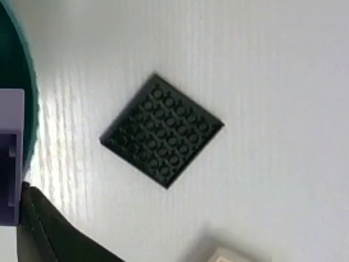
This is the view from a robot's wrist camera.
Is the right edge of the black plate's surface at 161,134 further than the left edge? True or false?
true
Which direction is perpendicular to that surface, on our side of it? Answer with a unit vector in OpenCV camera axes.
(0.29, 0.28, -0.92)
